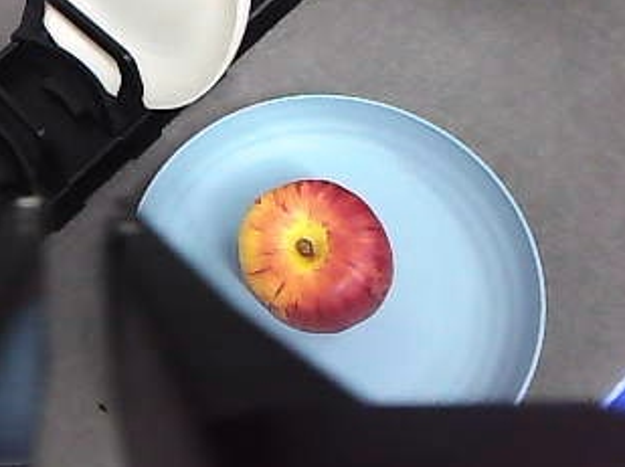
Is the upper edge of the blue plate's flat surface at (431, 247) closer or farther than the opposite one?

Farther.

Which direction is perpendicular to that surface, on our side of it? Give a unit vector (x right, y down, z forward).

x=-0.08, y=-0.35, z=-0.93

